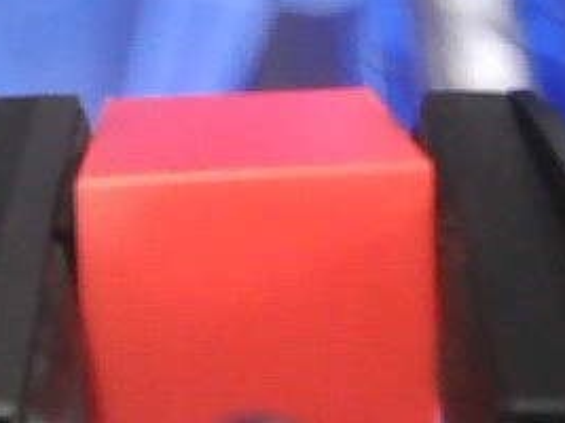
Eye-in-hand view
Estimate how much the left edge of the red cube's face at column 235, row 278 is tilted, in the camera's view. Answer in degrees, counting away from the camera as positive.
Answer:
-1
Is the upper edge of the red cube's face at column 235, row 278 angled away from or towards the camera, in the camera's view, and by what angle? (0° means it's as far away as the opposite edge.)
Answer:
towards by 31 deg
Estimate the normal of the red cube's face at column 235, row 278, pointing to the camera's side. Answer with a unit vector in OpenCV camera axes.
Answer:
(0.06, 0.47, -0.88)
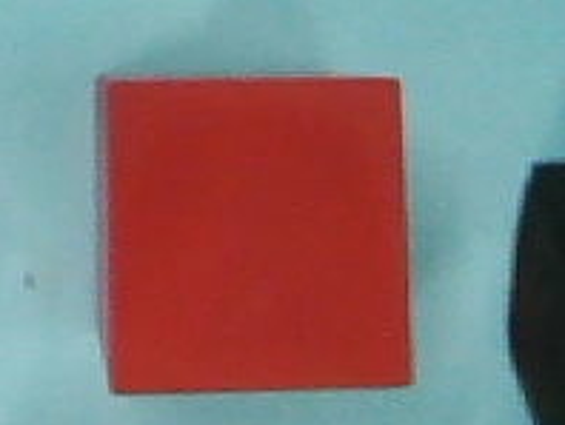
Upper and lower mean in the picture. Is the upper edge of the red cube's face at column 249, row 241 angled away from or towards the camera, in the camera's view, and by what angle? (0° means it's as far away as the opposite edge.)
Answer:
towards by 4 deg
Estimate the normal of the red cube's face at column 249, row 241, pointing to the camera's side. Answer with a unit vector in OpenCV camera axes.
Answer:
(0.19, 0.05, -0.98)
